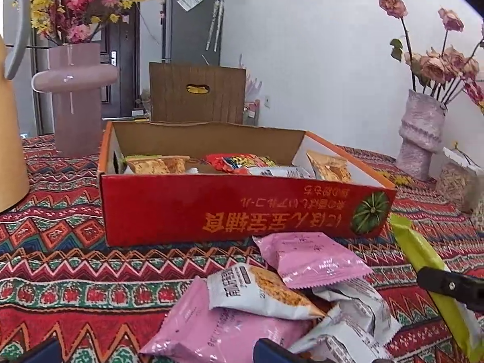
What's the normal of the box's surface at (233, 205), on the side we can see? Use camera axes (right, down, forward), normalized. (0.33, 0.44, -0.84)
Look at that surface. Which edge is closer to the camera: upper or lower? the upper edge
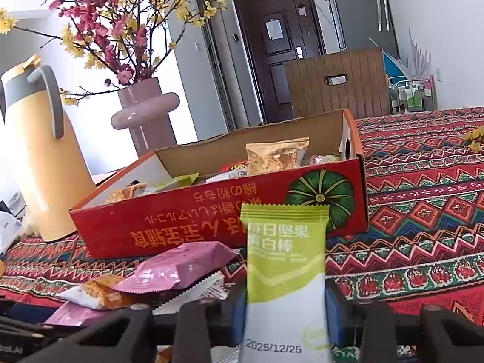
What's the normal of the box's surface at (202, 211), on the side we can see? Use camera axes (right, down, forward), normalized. (-0.23, 0.44, -0.87)
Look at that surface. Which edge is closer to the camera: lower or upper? the upper edge
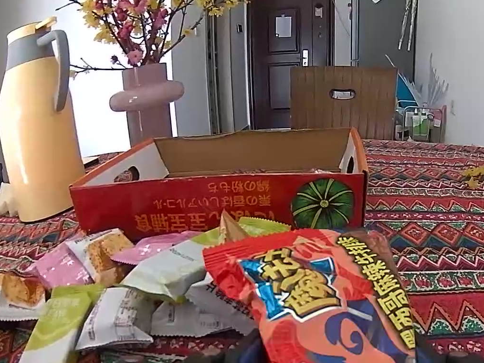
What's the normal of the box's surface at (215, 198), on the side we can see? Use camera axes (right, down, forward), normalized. (-0.23, 0.35, -0.91)
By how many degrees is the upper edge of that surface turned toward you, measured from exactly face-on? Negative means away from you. 25
